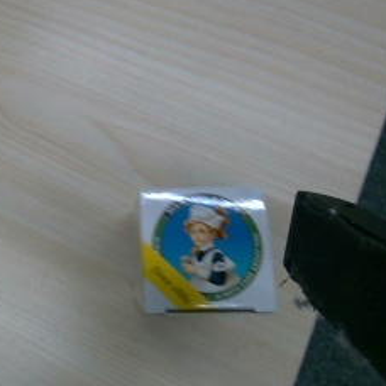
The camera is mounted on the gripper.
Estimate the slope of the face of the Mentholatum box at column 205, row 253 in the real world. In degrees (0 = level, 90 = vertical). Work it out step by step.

Normal (right, down, forward): (0.23, -0.14, -0.96)
Up: (0.21, -0.17, -0.96)
Result: 2 degrees

